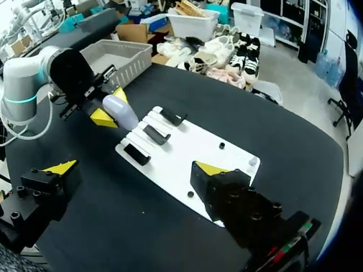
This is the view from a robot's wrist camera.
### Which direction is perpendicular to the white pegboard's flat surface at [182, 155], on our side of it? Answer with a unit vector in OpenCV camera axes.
x=-0.02, y=-0.51, z=-0.86

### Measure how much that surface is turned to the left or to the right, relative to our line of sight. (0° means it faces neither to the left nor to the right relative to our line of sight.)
0°.

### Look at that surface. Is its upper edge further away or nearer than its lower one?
Further away.

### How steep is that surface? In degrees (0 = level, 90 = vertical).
0°.

